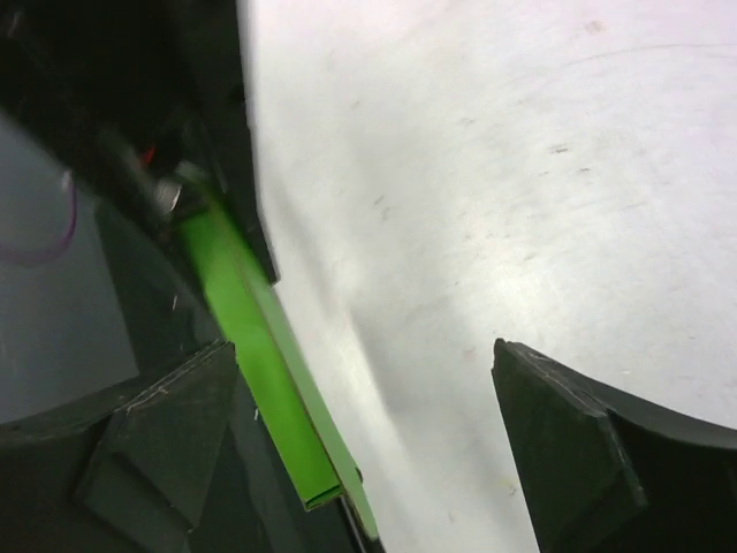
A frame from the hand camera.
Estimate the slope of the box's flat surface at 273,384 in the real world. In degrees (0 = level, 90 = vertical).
14°
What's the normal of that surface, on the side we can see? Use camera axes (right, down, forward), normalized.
[-0.07, -0.01, -1.00]
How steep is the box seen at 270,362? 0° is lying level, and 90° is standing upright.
14°
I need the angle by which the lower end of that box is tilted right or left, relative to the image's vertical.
right by 25°
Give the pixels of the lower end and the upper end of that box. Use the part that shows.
360,549 and 188,187
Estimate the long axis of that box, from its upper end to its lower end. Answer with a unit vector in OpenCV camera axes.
[0.44, 0.90, -0.02]
